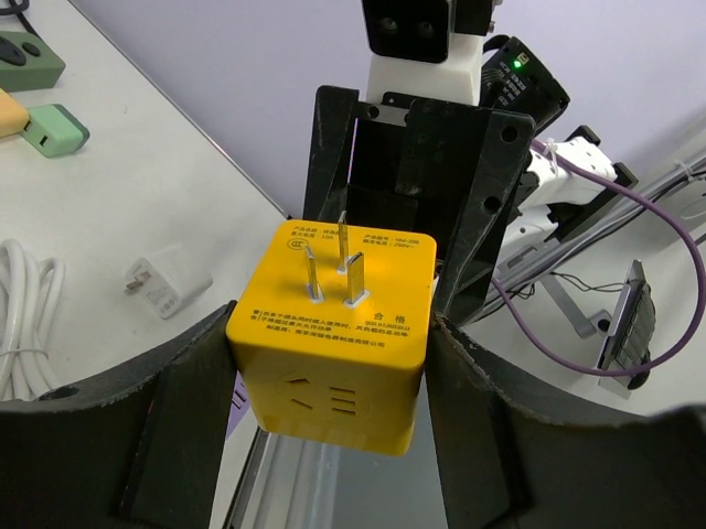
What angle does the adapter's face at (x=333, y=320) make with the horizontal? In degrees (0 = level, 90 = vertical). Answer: 49°
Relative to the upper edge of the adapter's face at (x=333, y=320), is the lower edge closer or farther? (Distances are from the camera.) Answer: closer
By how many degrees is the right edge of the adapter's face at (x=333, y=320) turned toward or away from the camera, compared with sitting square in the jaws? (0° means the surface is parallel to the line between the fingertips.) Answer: 1° toward the camera
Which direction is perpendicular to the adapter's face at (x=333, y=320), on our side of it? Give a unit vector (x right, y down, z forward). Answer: [-0.02, -0.75, -0.66]
